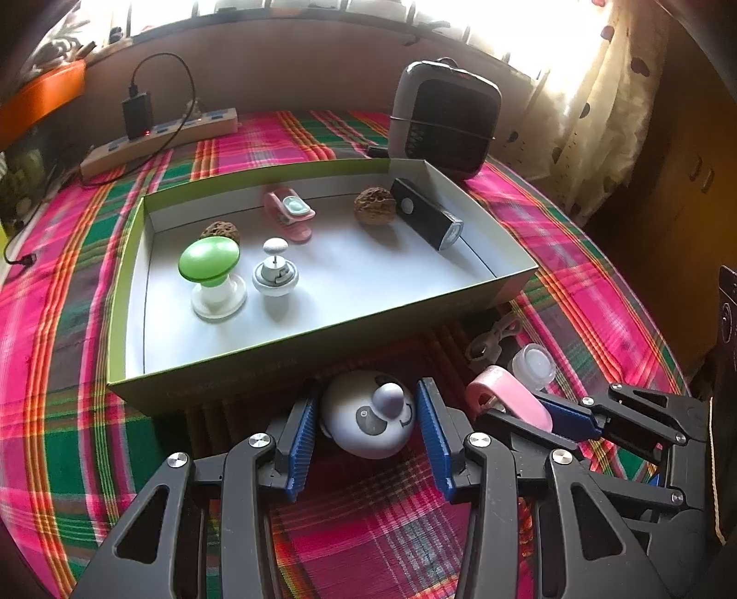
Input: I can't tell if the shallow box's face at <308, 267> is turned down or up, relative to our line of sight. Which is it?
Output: up
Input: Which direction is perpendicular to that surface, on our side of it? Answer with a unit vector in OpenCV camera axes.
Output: x=0.19, y=-0.62, z=-0.76
